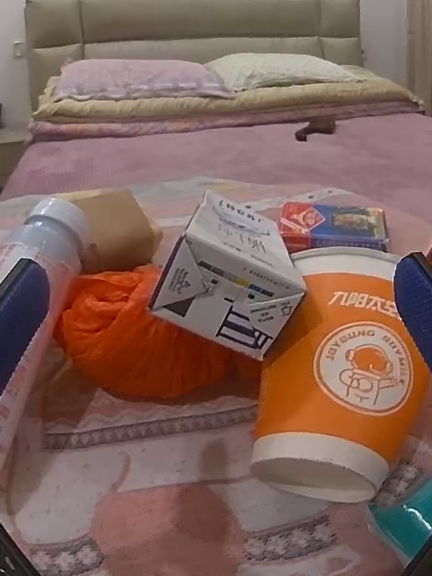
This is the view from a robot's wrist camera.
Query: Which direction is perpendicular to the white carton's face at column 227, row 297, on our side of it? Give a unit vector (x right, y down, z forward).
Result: [-0.05, 0.32, -0.94]
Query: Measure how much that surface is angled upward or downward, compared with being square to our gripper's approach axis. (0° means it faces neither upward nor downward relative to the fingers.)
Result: 16° up.
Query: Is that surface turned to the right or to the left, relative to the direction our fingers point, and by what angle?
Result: 3° left.
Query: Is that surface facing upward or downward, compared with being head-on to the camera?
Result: Down.
